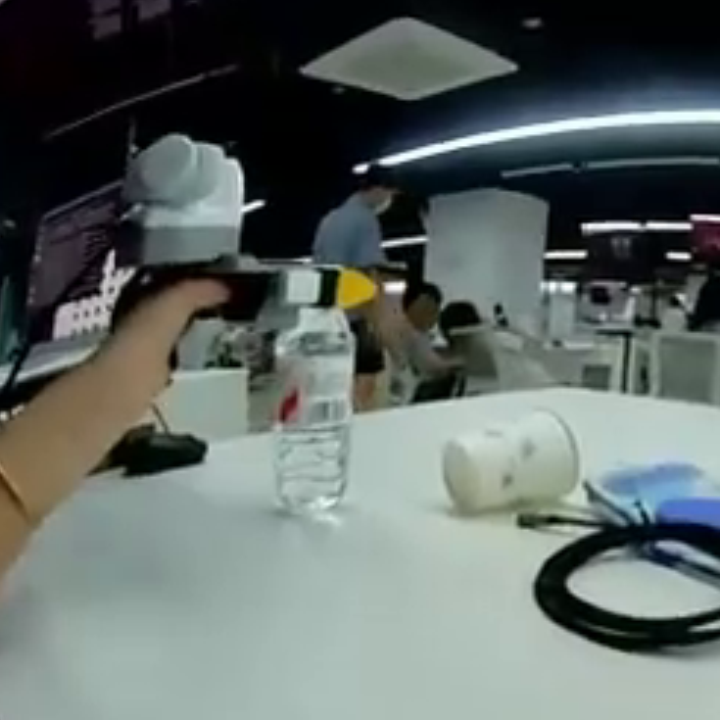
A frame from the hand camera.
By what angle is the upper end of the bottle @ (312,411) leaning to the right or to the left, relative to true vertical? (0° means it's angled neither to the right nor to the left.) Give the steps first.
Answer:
Ends: upper (318,309); lower (311,513)
Axis, lower to upper (right, down, forward): [0.05, -0.99, -0.11]
Up: [-0.02, -1.00, -0.05]
Result: 3° right
